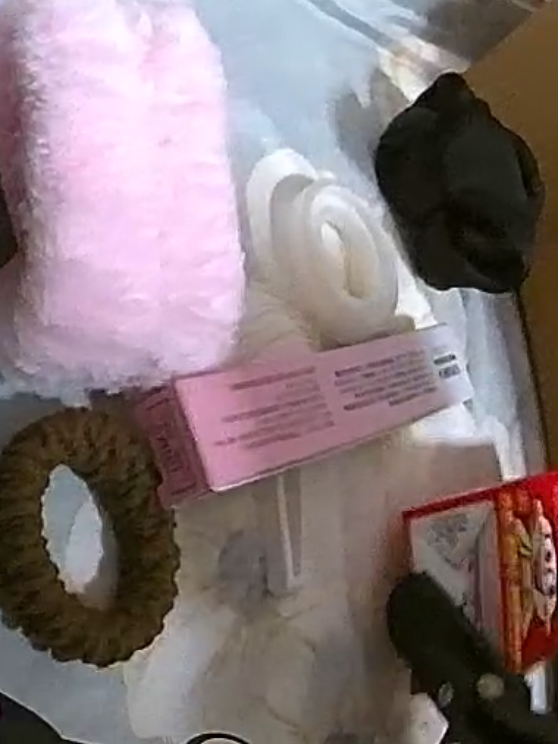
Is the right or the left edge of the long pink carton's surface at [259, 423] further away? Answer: The right edge.
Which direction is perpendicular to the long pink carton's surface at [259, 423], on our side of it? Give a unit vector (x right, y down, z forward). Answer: (0.77, -0.23, -0.59)
